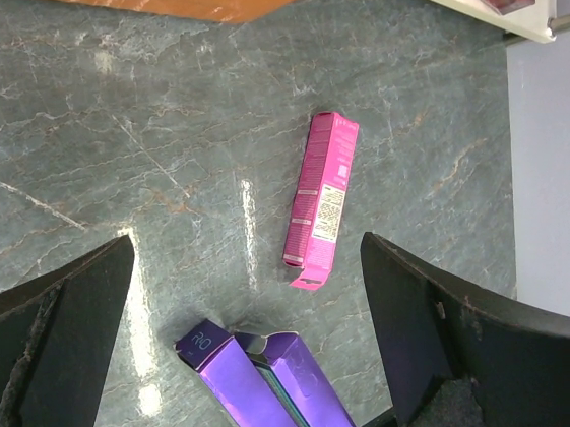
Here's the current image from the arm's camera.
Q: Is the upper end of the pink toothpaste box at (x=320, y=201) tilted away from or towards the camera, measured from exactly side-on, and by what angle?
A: 8° away
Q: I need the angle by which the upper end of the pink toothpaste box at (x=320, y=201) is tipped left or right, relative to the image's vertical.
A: 12° right
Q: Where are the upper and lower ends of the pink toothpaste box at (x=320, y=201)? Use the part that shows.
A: (x=338, y=112) and (x=302, y=288)
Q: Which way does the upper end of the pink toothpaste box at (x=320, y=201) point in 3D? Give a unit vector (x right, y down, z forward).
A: x=0.21, y=-0.97, z=0.08
